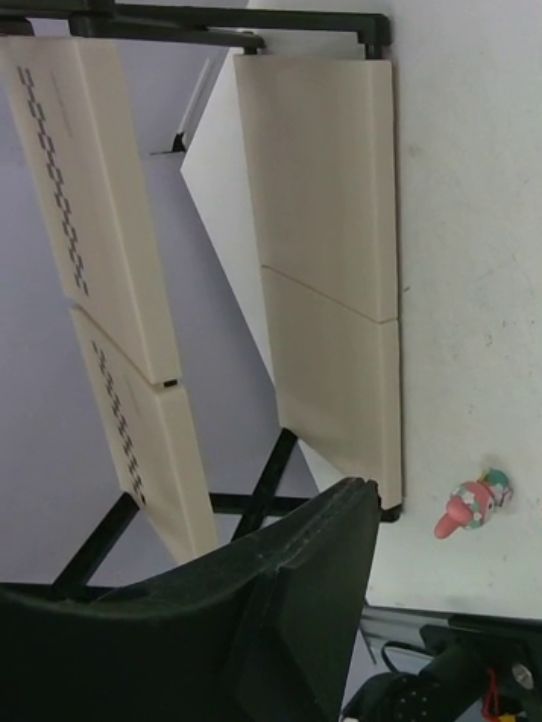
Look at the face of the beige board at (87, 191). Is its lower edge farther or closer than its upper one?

Farther.

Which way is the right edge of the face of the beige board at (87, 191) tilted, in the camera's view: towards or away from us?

Towards.

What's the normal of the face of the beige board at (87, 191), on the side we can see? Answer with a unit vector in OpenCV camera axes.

[-0.89, 0.28, -0.36]

